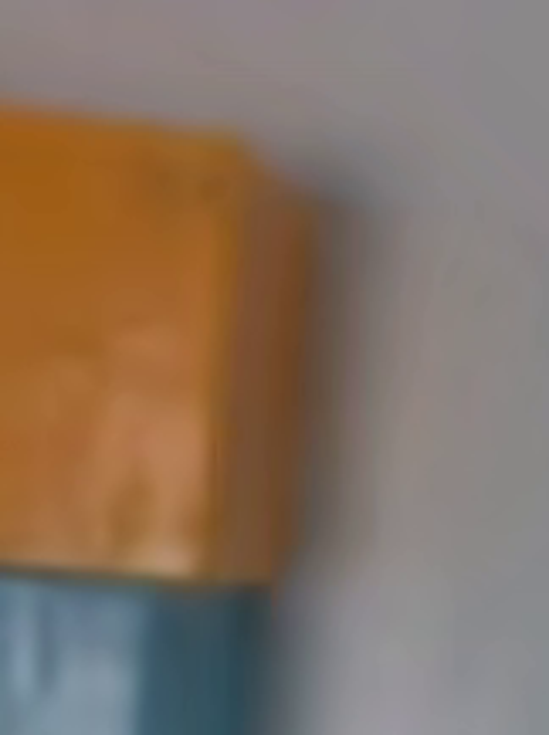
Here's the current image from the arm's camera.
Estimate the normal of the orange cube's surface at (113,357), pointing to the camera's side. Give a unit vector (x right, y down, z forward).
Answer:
[-0.13, -0.13, -0.98]
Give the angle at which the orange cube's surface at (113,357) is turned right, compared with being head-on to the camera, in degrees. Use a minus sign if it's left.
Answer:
-11
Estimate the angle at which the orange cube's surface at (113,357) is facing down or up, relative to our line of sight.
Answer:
Up by 8 degrees.
